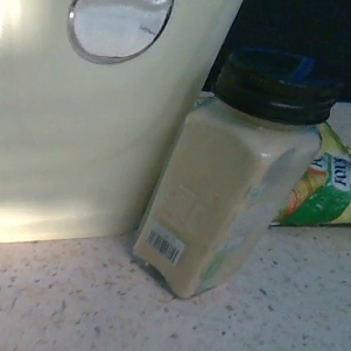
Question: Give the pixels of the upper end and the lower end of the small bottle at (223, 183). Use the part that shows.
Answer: (292, 54) and (166, 290)

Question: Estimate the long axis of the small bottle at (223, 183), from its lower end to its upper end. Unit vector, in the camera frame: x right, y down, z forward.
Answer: (0.33, -0.85, -0.41)

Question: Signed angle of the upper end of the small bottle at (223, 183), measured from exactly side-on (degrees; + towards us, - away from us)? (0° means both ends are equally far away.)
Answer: 25

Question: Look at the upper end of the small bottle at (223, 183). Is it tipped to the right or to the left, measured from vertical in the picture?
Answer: right

